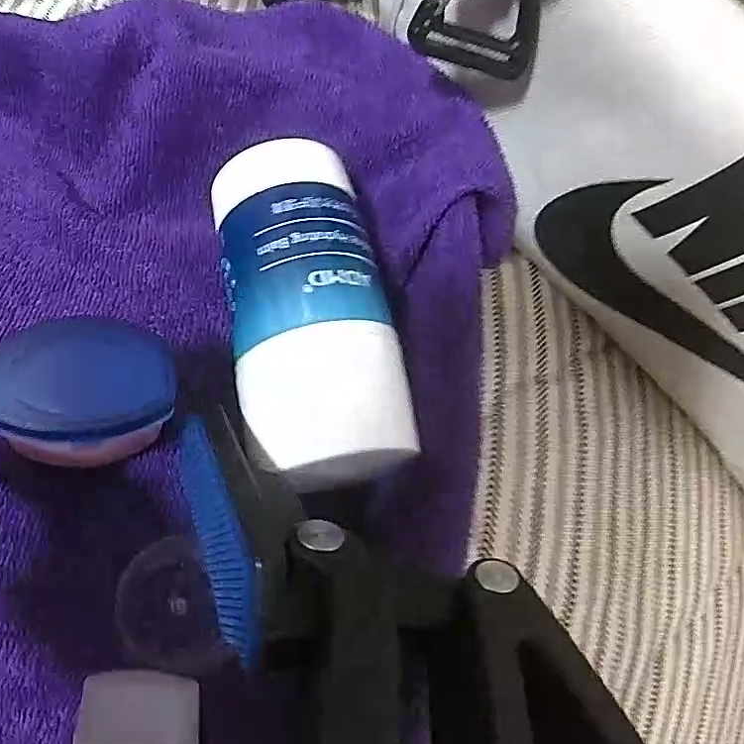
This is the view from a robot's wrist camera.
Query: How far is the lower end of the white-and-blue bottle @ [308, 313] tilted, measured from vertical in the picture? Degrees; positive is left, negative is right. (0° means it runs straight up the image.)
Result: -12
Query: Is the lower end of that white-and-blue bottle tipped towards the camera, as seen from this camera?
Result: Yes
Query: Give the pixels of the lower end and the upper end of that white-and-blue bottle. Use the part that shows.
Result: [340, 487] and [264, 141]
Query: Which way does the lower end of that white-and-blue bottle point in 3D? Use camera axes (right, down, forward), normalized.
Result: (0.23, 0.91, -0.35)
